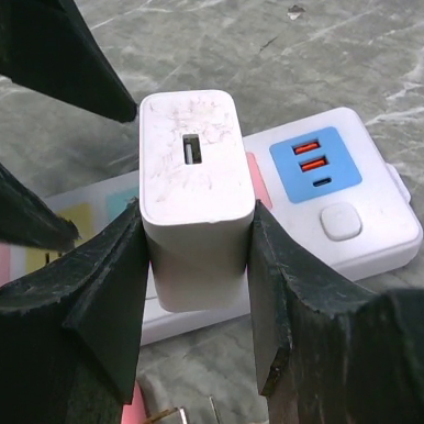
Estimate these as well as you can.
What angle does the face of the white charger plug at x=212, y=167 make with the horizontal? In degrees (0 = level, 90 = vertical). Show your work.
Normal (right, down, forward): x=0.01, y=-0.57, z=-0.82
Up: x=-0.19, y=-0.43, z=-0.88
Result: 14 degrees.

